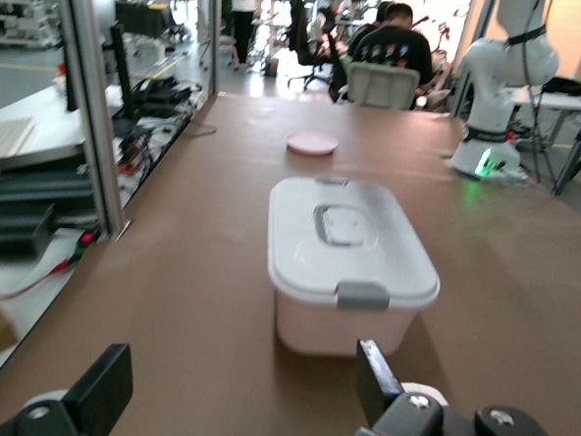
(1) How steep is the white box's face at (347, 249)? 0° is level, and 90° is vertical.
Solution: 0°
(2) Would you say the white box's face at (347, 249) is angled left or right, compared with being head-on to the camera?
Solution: right
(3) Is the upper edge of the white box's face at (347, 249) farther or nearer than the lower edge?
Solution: farther
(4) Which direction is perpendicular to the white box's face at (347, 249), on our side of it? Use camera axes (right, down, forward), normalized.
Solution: (0.09, -0.84, -0.53)
